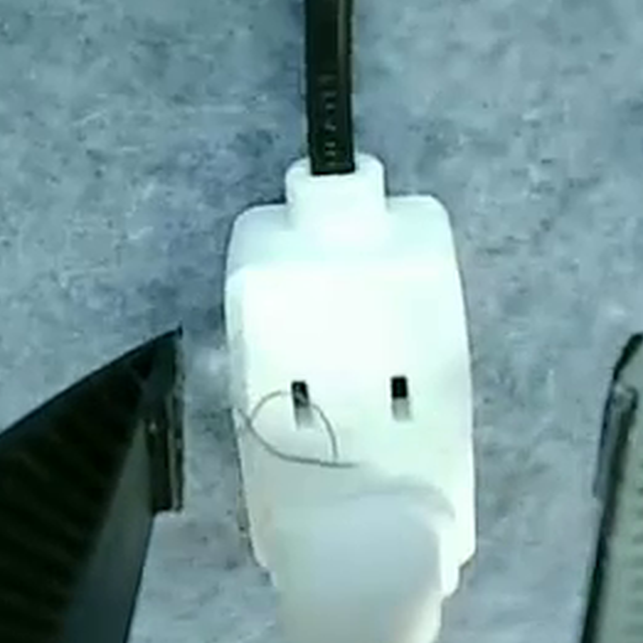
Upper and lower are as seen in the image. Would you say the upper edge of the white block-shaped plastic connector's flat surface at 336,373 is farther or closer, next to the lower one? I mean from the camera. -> Closer
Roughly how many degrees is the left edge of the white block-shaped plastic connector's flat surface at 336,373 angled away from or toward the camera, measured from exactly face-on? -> 1 degree toward the camera
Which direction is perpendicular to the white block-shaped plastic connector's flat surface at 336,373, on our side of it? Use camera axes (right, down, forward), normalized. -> x=0.00, y=0.26, z=-0.97
